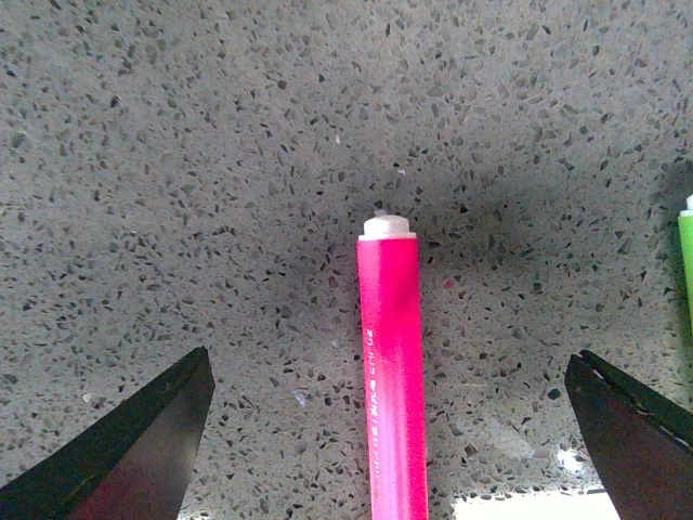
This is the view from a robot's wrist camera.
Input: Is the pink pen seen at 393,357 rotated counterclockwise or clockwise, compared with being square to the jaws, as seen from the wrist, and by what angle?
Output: Counterclockwise by 4°
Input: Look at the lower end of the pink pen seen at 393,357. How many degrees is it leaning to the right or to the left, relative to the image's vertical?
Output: To the right by 2°
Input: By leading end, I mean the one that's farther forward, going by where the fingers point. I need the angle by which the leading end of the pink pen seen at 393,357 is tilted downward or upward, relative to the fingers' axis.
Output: Upward by 63°
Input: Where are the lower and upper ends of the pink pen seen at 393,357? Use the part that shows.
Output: 399,519 and 387,215
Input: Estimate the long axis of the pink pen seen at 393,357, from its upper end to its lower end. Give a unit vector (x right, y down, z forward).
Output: [0.05, 1.00, 0.04]
